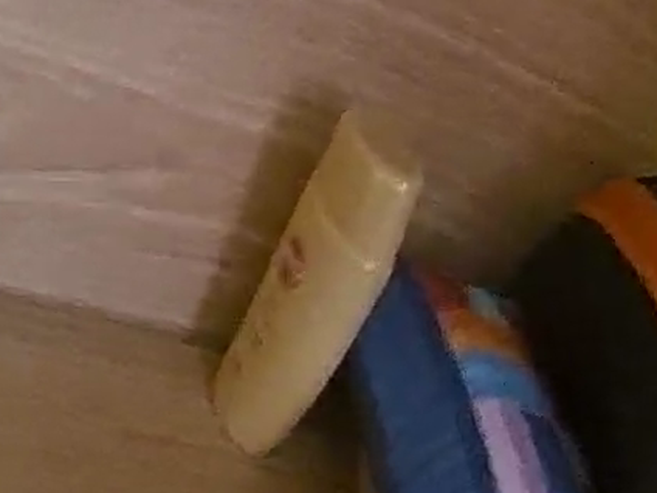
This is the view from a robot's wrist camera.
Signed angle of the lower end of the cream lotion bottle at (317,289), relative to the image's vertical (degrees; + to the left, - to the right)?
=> 25
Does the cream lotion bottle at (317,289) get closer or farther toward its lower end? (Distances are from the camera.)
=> Farther.
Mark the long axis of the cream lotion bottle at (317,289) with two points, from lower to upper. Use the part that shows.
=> (235,447) and (385,125)
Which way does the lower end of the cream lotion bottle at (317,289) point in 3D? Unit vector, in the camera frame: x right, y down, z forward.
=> x=-0.41, y=0.81, z=0.41
